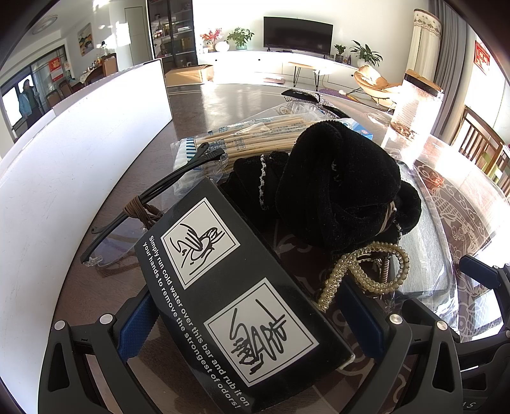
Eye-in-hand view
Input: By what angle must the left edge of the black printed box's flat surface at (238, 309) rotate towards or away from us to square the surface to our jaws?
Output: Turn it towards us by 18 degrees
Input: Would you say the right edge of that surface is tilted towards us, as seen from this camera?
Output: Yep
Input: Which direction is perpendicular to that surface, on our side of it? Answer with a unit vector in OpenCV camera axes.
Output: [-0.28, -0.46, -0.85]
